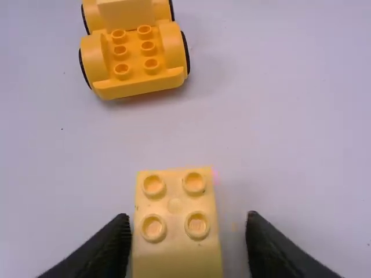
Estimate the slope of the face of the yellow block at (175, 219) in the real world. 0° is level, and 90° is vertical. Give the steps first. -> Normal (right, down, forward): (-0.04, -0.51, -0.86)
Up: (-0.04, -0.52, -0.86)
Result: 1 degree
